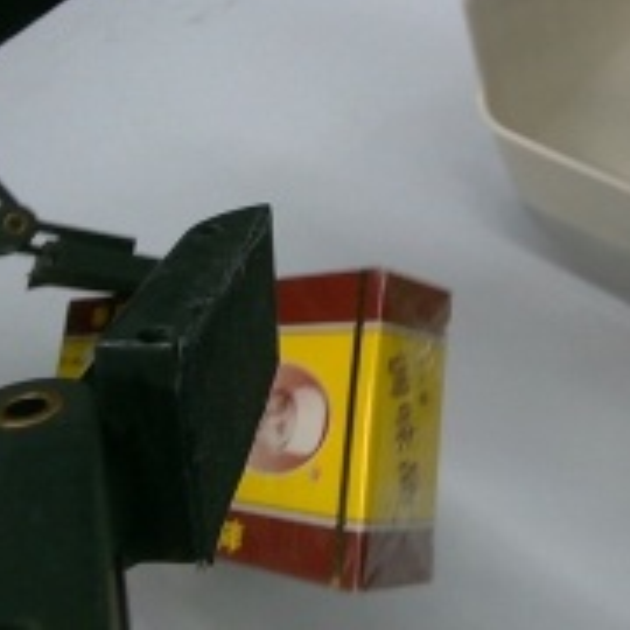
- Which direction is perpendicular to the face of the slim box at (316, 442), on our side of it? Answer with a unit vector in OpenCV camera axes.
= x=-0.62, y=-0.19, z=-0.76
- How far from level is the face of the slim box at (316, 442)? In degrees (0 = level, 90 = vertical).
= 25°
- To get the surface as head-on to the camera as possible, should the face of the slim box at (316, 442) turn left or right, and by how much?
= turn it right by 38°
